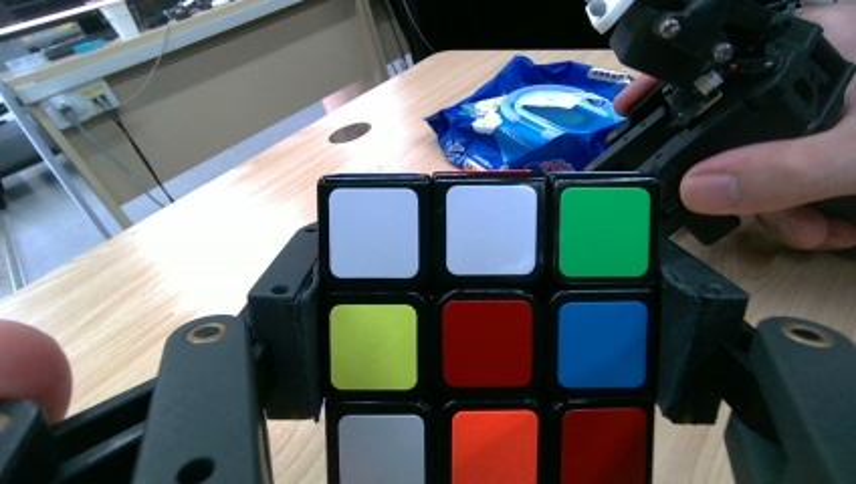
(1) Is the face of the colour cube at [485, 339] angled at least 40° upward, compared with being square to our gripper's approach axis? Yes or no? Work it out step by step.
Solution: Normal (right, down, forward): (-0.03, 0.01, -1.00)
Fingers: (0.00, -0.30, 0.95)
Result: no
